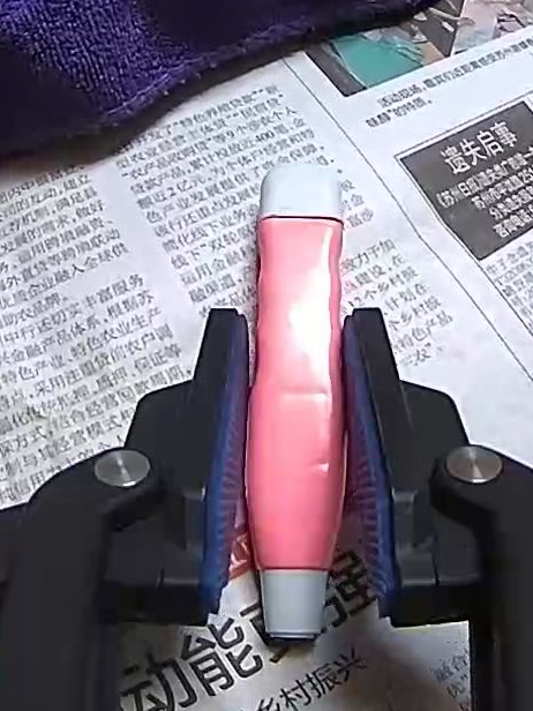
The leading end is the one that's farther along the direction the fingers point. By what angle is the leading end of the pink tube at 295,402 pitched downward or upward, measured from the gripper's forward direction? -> 42 deg up
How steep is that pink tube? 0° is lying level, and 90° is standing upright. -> 5 deg
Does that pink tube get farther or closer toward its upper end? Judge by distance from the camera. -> farther
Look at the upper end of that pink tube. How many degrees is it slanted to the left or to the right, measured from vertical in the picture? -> 1 deg right
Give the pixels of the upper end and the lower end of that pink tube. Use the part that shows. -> 300,163 and 290,638
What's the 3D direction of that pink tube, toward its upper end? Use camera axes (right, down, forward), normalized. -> (0.04, -0.96, 0.28)
